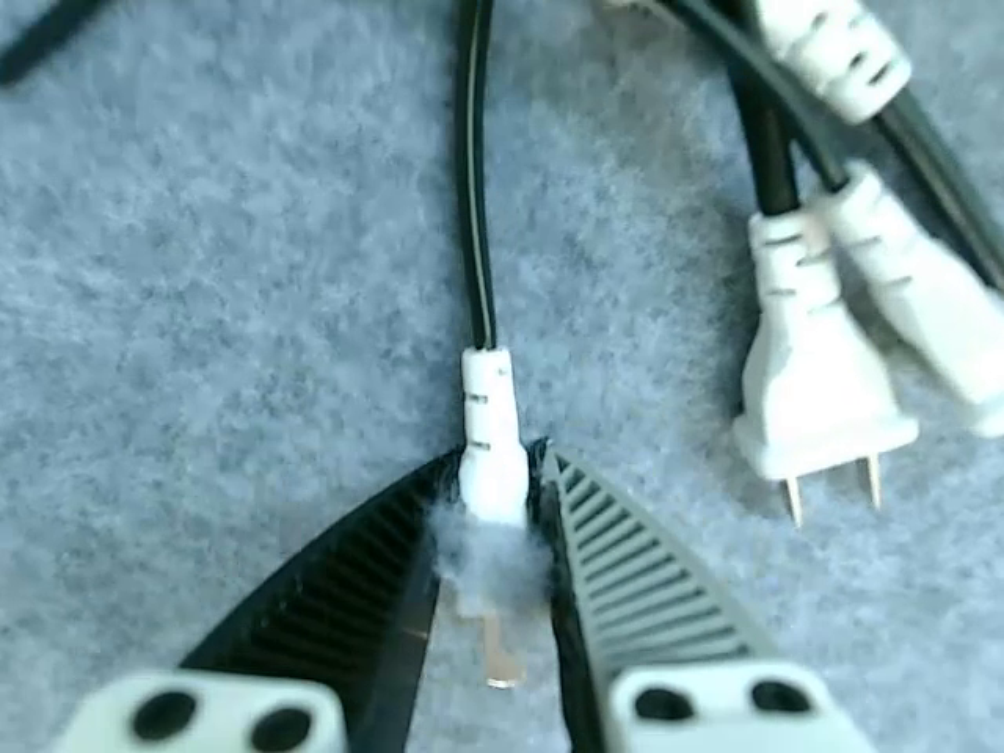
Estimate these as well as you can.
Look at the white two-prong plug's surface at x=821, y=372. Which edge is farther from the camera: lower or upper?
lower
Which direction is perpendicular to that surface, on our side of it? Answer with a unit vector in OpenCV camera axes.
(-0.06, 0.30, -0.95)
